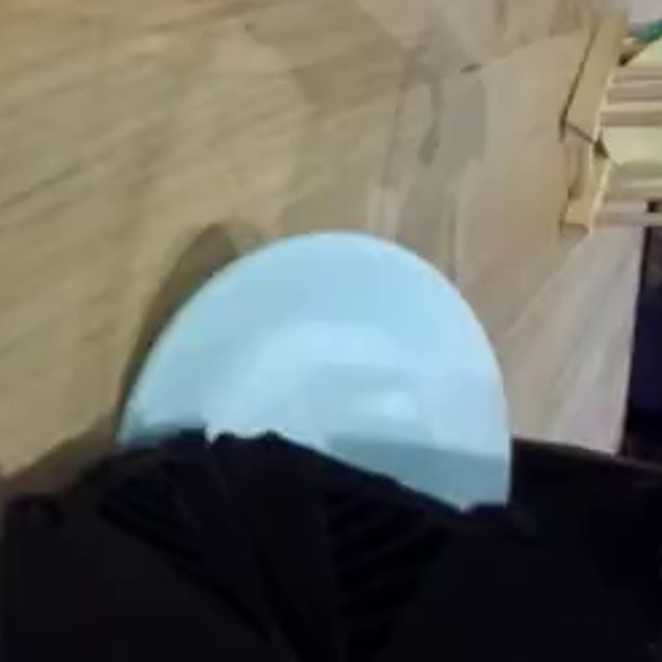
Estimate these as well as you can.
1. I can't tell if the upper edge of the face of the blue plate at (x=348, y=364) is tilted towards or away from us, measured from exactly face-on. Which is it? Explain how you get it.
Normal (right, down, forward): [0.65, 0.15, -0.74]
Result: towards us
